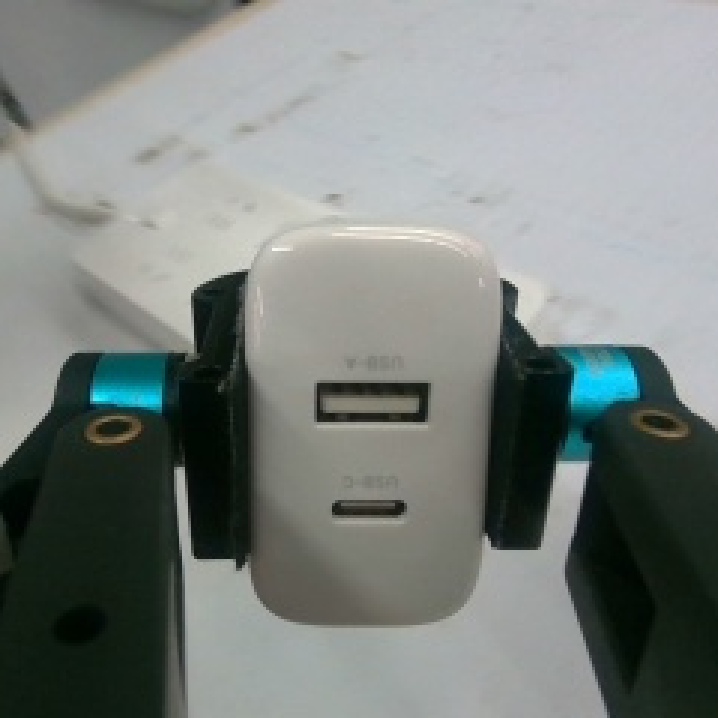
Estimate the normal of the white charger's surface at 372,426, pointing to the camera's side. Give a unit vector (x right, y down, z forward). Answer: [0.05, 0.21, -0.98]
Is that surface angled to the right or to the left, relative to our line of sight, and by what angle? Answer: 4° to the right
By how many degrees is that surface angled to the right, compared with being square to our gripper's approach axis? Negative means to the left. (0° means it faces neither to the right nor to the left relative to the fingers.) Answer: -3
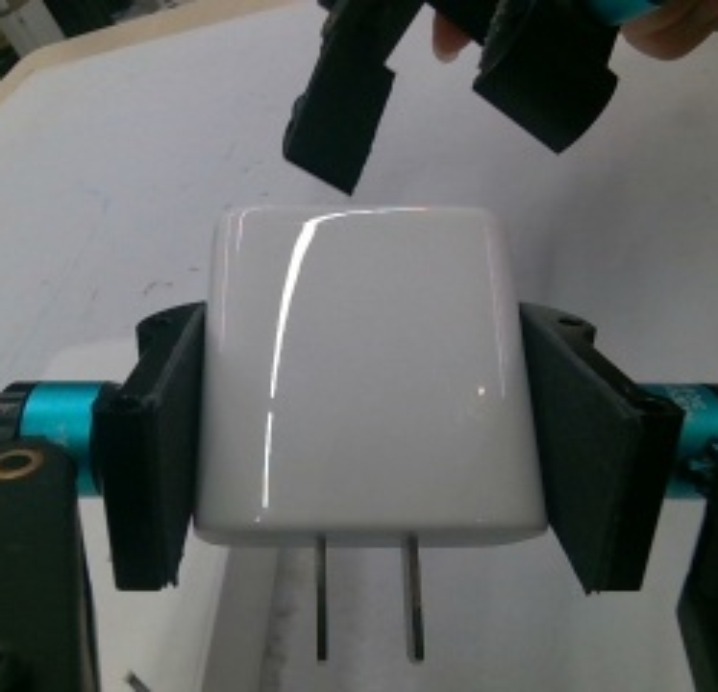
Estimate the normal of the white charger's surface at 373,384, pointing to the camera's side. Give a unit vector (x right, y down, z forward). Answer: [0.08, -0.35, -0.93]
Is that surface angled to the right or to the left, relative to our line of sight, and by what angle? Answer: 6° to the right
